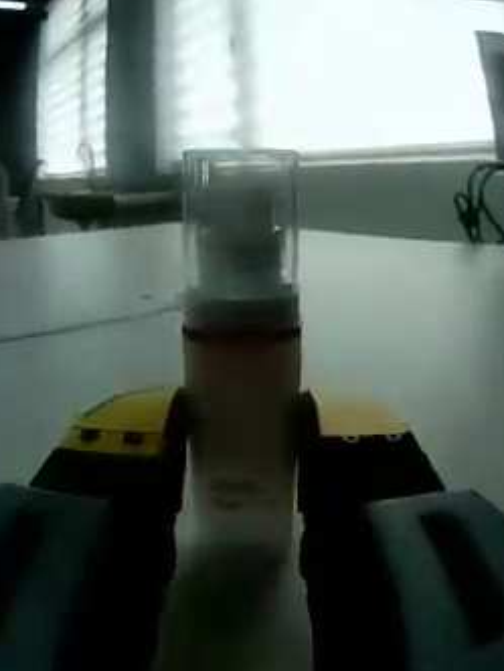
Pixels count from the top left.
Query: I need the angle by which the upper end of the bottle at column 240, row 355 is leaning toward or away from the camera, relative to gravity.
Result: 6 degrees away.
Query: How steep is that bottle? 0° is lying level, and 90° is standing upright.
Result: 84 degrees.
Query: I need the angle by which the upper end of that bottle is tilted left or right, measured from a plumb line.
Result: 1 degree left.
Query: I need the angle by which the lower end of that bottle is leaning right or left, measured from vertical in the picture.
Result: 2 degrees right.
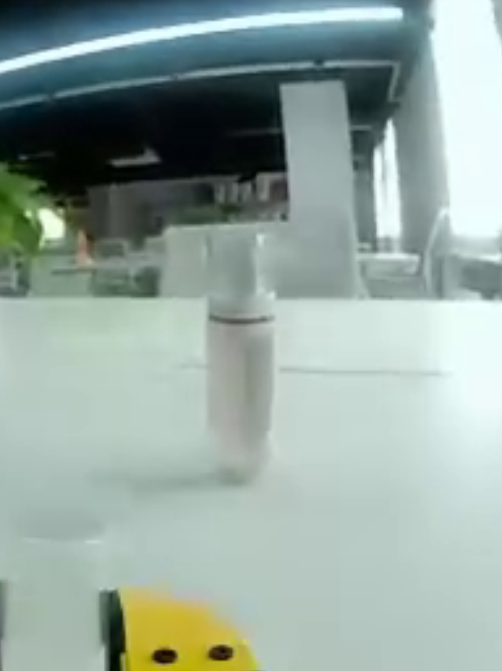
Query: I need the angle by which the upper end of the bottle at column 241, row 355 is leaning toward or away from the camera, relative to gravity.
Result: 2 degrees toward.
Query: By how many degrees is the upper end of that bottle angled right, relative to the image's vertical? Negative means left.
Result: 0
